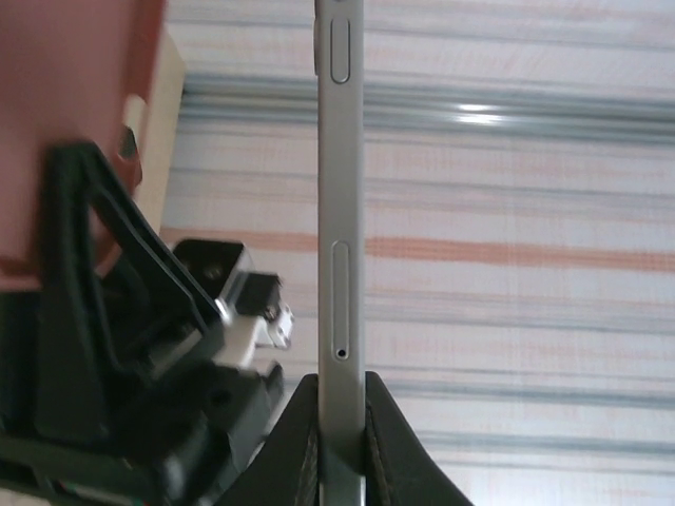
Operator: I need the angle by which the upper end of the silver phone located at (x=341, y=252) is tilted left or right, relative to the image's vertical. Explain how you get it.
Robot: Ends: upper (x=340, y=0); lower (x=342, y=505)
Result: 0°
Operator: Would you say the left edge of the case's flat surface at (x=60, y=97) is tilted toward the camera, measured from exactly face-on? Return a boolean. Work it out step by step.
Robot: Normal (right, down, forward): (0.96, 0.12, -0.24)
Result: true
